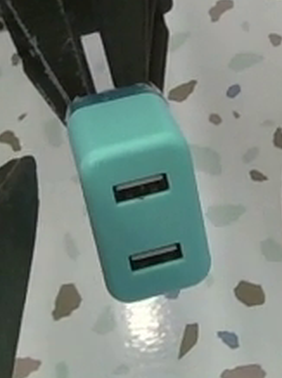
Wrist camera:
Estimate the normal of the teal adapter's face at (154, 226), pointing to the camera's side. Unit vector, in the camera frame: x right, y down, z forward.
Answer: (0.12, 0.39, -0.91)
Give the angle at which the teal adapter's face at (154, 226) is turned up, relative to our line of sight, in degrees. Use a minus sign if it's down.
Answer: -26
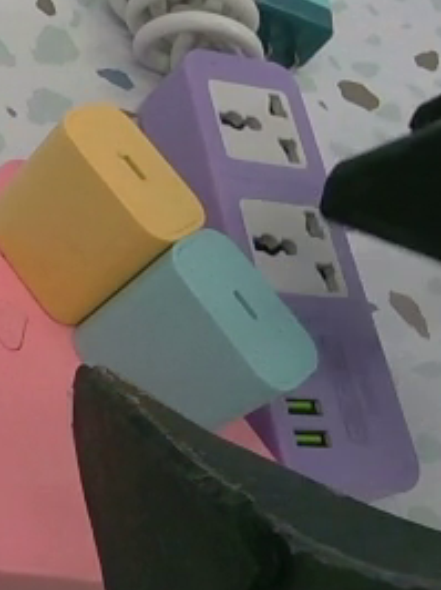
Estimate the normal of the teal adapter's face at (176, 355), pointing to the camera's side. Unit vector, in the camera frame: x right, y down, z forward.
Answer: (-0.38, 0.33, -0.86)
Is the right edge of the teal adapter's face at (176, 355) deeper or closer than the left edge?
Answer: closer
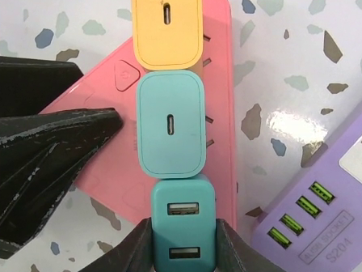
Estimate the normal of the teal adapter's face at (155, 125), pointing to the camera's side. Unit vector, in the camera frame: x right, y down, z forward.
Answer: (-0.10, -0.03, -0.99)
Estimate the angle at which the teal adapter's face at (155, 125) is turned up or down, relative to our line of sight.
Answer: up by 3°
